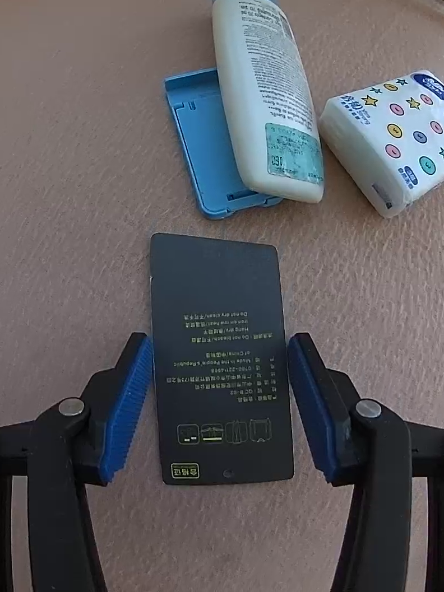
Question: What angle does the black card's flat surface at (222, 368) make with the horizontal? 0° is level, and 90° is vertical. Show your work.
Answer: Normal (right, down, forward): (0.01, -0.17, -0.99)
Up: (-0.01, -0.17, -0.99)
Result: 1°

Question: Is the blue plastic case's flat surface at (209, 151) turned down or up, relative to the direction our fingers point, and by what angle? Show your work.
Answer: Normal (right, down, forward): (-0.01, -0.19, -0.98)
Fingers: (-0.01, -0.37, 0.93)
Result: 33° up

